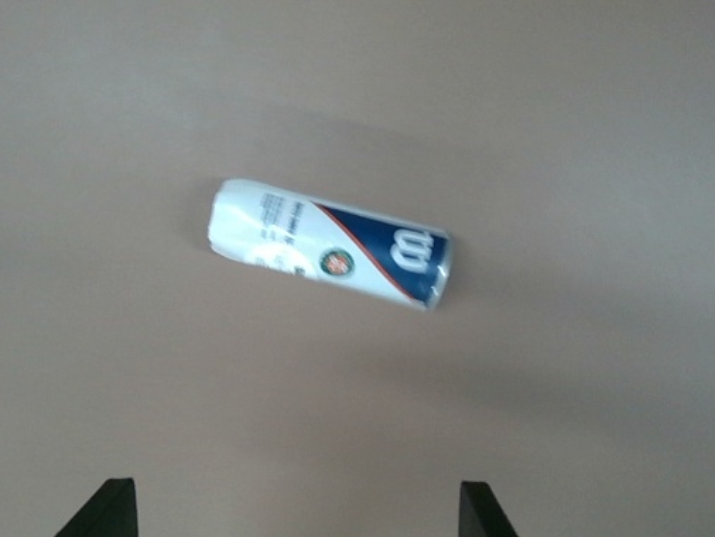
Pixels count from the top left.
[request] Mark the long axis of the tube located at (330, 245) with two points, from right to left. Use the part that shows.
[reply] (448, 277) and (209, 213)
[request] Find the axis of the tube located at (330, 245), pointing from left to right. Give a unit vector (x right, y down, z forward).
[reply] [0.97, 0.26, 0.01]
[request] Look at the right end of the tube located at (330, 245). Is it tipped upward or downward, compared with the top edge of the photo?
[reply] down
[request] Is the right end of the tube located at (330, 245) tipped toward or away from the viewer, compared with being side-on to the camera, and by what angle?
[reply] 3° toward
